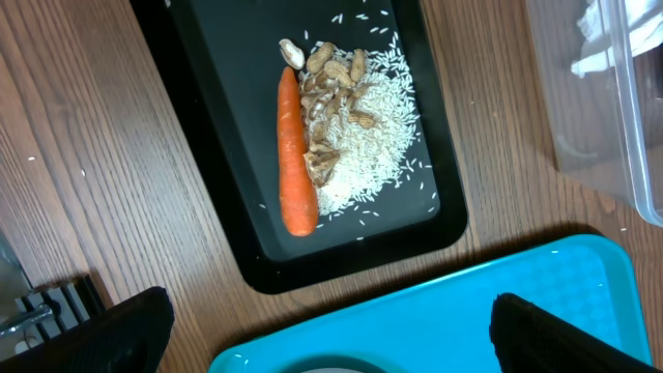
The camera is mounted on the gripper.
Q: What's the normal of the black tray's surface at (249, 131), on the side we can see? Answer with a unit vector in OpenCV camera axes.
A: (-0.02, 0.24, -0.97)
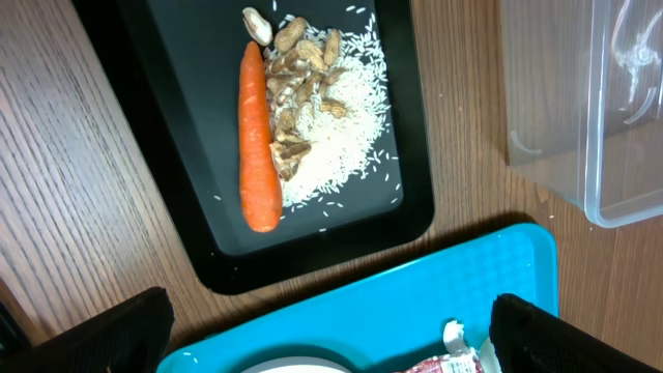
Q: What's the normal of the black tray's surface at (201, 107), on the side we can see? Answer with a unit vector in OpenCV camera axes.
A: (0.18, 0.34, -0.92)
